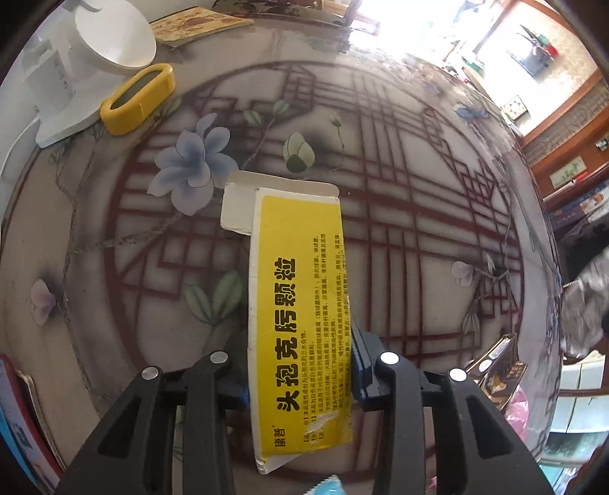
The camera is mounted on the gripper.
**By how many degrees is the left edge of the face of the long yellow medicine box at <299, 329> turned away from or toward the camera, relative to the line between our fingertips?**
toward by 17 deg

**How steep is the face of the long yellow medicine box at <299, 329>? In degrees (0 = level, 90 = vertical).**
6 deg

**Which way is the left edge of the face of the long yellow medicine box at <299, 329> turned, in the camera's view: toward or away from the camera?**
toward

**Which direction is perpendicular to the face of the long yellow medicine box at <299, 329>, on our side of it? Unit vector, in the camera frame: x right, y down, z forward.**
[0.30, -0.29, -0.91]

